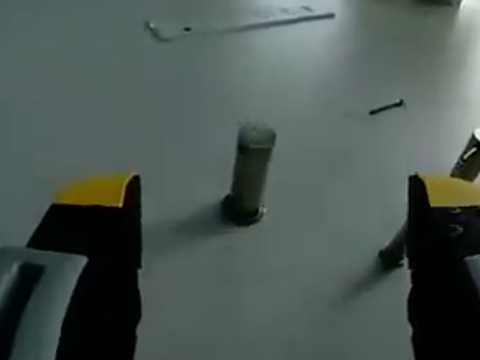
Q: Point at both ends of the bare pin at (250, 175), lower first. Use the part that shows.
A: (241, 225) and (258, 124)
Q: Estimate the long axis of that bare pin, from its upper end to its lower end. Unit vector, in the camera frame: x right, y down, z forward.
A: (-0.11, 0.68, 0.73)
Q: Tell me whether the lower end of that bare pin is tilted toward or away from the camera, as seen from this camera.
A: Away
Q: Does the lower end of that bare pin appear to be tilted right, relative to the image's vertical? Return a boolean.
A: False
